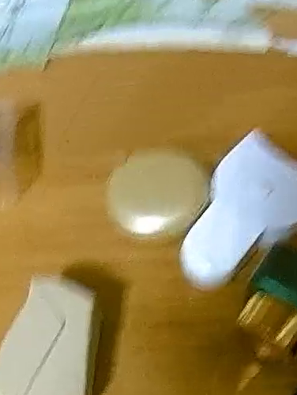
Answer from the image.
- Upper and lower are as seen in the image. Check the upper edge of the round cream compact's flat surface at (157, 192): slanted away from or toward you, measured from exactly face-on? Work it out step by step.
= Normal (right, down, forward): [-0.15, -0.52, -0.84]
Result: Away from me
